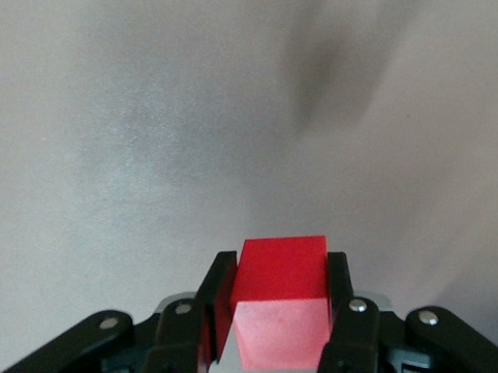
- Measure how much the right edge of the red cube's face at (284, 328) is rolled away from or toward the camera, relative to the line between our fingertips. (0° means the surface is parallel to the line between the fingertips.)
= 0°.
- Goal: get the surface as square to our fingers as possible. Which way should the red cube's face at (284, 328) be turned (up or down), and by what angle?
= Turn it 13° up.
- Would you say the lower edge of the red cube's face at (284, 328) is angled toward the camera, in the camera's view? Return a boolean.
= False
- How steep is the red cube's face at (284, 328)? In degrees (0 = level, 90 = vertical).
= 11°.
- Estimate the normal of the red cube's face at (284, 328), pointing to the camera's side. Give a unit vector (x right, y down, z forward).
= [-0.12, 0.46, -0.88]
